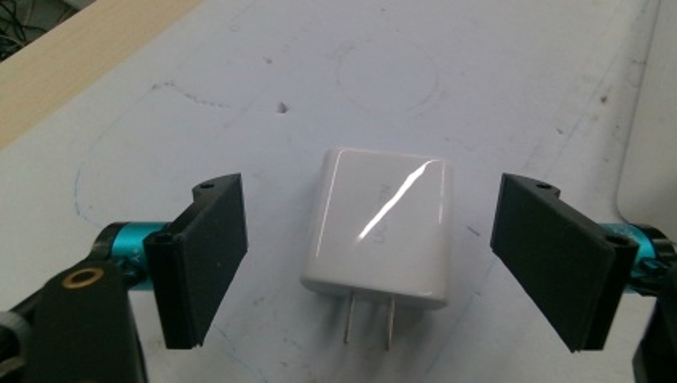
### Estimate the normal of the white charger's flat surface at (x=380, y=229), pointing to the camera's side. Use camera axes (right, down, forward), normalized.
[-0.03, -0.42, -0.91]

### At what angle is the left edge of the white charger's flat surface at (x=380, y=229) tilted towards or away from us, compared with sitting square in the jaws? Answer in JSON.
{"direction": "away", "degrees": 2}

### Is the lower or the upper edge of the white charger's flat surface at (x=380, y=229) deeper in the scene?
upper

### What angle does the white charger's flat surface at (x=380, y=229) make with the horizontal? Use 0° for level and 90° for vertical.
1°

